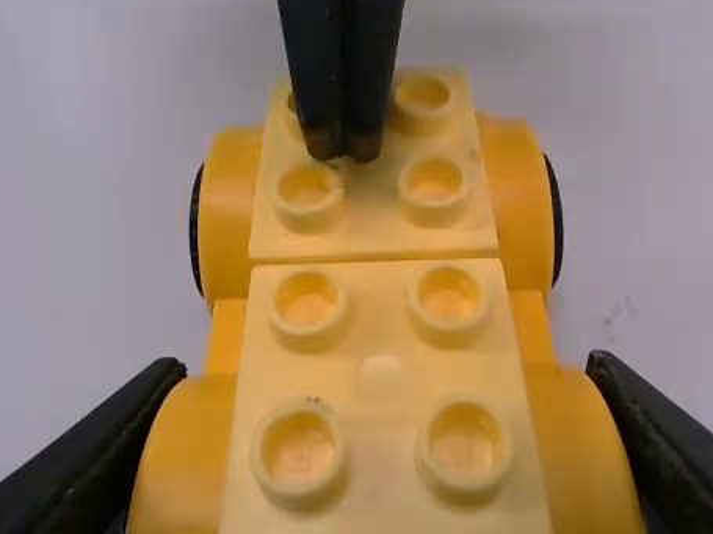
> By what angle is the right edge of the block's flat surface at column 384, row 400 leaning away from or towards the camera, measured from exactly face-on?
1° towards the camera
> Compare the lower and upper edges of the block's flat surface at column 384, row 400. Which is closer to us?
the lower edge
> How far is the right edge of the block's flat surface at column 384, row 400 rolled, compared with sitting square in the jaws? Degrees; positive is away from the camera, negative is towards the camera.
0
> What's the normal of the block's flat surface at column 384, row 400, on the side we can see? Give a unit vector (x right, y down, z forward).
x=-0.05, y=-0.55, z=-0.83
